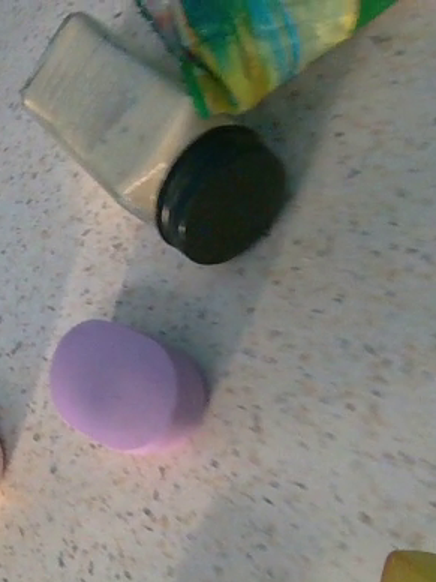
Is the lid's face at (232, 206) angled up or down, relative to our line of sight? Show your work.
Normal (right, down, forward): x=0.55, y=0.58, z=-0.61
Result: Down
